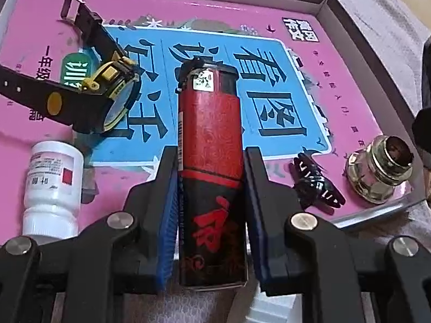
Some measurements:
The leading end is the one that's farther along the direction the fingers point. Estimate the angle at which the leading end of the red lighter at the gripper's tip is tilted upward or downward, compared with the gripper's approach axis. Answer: up by 50 deg
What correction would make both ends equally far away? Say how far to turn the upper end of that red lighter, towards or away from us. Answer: turn it towards us by 8 deg
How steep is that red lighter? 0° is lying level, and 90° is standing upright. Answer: 18 deg
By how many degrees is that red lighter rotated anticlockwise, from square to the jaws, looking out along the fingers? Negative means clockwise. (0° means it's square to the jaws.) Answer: 1
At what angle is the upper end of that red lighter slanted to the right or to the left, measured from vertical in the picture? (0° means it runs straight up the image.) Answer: left by 1 deg
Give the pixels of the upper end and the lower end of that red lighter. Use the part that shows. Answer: [210, 58] and [212, 289]
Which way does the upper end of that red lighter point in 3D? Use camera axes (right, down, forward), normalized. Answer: x=-0.01, y=-0.99, z=0.16
